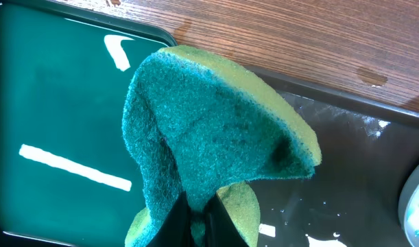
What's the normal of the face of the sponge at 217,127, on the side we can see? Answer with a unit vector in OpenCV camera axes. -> [-0.20, 0.30, -0.93]
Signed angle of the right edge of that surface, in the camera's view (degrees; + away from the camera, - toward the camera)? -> -10
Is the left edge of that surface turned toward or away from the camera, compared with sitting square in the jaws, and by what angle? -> away by 14 degrees
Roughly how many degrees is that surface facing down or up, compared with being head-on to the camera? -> down by 19 degrees
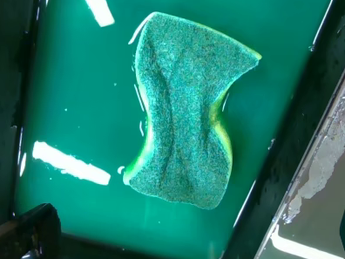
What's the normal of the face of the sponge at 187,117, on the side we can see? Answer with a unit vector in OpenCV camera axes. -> [-0.09, 0.34, -0.94]
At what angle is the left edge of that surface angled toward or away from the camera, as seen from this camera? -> away by 2 degrees
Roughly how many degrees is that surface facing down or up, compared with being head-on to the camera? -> down by 17 degrees
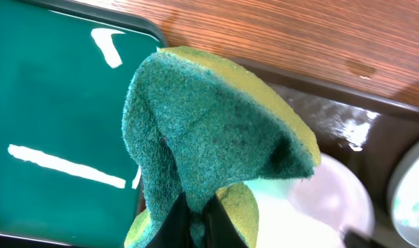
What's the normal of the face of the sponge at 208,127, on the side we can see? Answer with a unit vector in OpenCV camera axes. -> [-0.16, 0.19, -0.97]
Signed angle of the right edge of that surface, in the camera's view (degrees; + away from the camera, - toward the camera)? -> -10
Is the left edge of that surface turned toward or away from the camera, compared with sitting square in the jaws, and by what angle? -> away by 12 degrees
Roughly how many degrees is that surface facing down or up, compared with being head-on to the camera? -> down by 12 degrees
